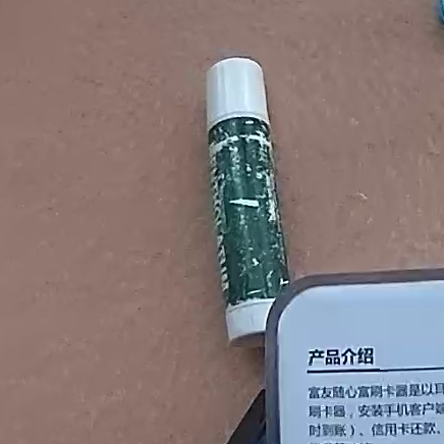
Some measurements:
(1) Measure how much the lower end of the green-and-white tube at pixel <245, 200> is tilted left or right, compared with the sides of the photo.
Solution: right by 5 degrees
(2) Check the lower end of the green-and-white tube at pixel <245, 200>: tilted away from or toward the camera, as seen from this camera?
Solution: toward the camera
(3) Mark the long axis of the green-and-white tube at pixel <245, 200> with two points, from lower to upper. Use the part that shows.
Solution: <262, 341> and <235, 58>
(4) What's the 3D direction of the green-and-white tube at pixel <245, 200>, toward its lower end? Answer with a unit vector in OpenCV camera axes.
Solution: x=0.08, y=0.92, z=-0.39
